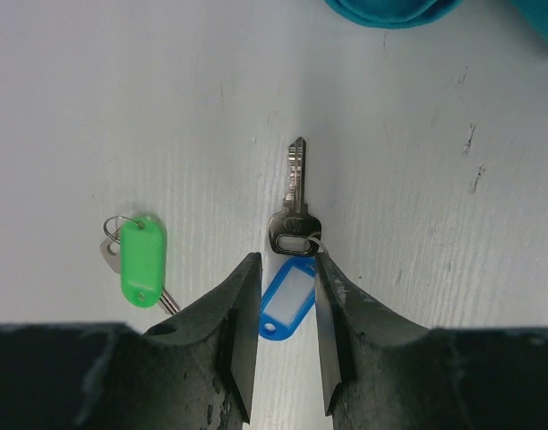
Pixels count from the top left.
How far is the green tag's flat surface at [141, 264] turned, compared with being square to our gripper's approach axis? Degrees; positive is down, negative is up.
-35

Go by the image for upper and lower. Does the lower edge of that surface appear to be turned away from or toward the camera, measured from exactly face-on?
Away from the camera.

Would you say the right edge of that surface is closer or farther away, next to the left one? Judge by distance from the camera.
Closer.

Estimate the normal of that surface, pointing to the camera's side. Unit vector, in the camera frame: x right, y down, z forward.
x=-0.21, y=0.26, z=-0.94

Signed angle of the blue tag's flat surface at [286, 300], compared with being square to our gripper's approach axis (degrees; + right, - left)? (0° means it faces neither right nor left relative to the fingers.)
-12

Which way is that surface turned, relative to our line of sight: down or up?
Down.

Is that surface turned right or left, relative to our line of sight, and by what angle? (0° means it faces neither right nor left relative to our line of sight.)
12° left.

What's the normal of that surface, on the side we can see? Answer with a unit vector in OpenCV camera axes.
x=-0.22, y=0.24, z=-0.95

